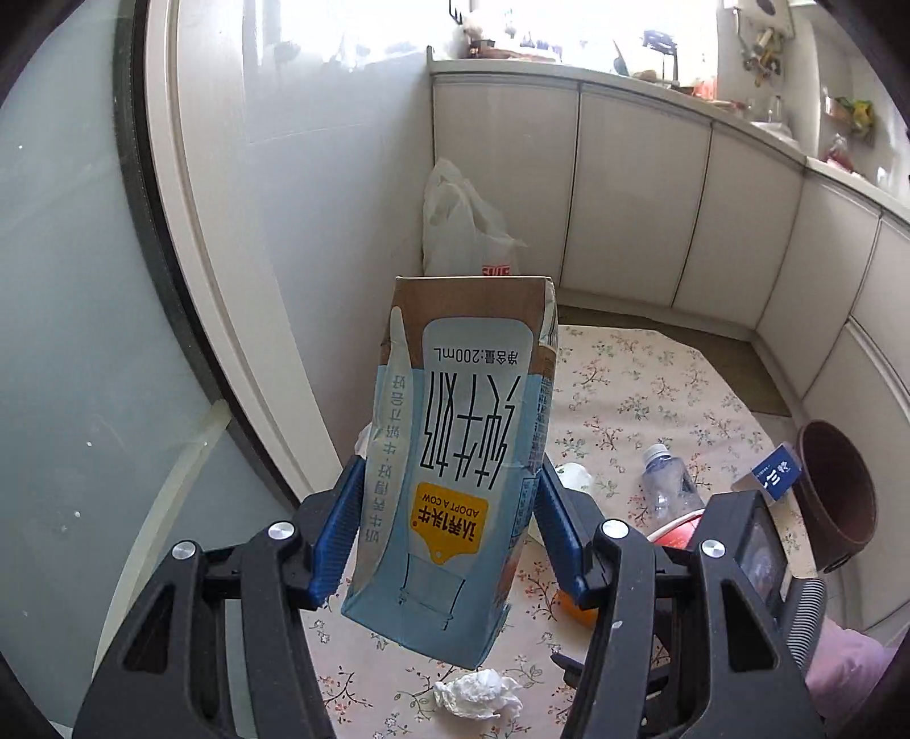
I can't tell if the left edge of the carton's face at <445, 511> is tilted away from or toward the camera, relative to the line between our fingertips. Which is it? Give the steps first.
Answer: Normal (right, down, forward): x=-0.41, y=-0.23, z=-0.88
Line between the fingertips: x=1.00, y=0.01, z=0.03
Result: Away
